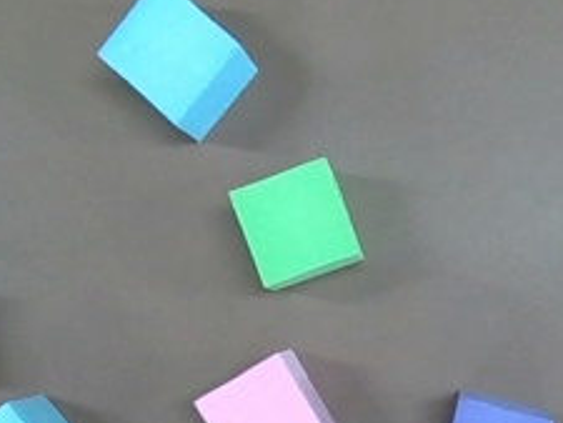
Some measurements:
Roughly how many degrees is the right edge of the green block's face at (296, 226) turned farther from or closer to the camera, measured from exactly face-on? Closer by 9°
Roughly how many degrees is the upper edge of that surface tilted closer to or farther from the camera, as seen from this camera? Farther by 5°
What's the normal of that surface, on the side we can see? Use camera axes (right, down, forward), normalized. (-0.17, -0.10, -0.98)
